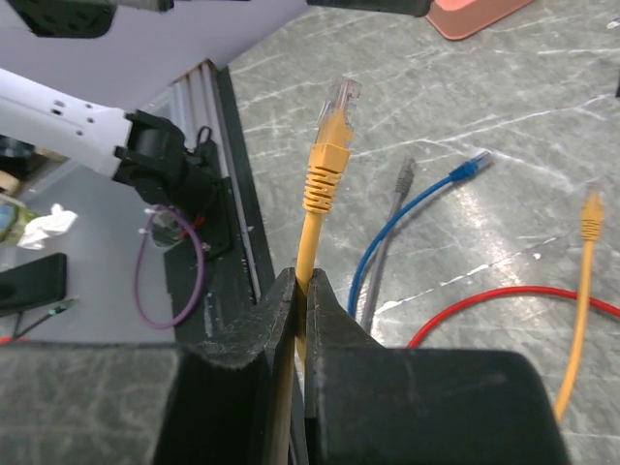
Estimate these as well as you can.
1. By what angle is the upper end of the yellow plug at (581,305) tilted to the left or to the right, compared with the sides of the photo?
Right by 8 degrees.
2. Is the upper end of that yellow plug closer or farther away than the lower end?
Farther away.
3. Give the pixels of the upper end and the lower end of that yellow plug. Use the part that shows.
(597,191) and (565,424)
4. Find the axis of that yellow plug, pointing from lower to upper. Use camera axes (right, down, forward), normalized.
x=0.31, y=-0.92, z=0.24
